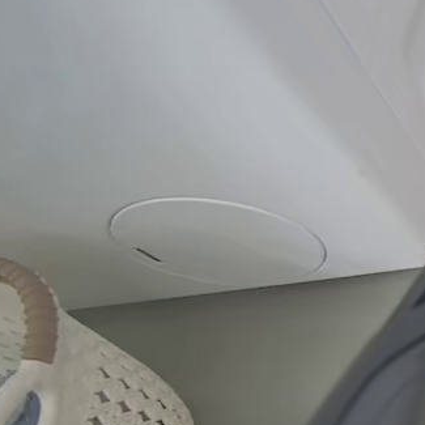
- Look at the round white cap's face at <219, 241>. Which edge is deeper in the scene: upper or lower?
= the lower edge
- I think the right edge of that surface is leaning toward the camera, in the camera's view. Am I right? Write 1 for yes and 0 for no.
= 1
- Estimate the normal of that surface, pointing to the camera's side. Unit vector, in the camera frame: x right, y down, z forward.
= (-0.23, 0.87, -0.44)
